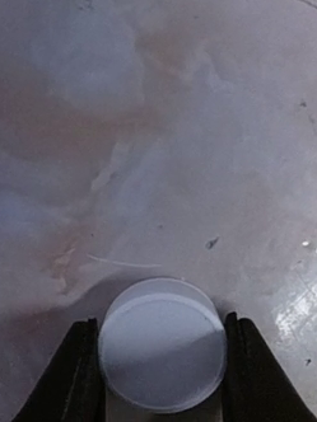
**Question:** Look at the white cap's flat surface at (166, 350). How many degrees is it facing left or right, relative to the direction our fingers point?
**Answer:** 1° left

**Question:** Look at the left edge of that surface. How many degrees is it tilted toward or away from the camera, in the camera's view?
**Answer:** 0°

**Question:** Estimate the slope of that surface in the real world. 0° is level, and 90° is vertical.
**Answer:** 4°

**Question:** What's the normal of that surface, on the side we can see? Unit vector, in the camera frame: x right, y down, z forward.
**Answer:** [-0.02, -0.01, -1.00]

